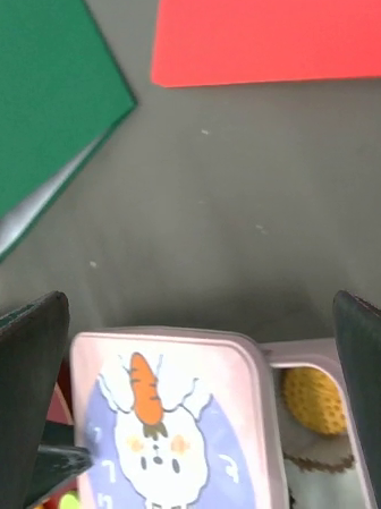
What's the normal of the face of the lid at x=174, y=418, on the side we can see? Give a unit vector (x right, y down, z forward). [-0.66, 0.04, -0.75]
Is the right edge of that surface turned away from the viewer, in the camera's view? no
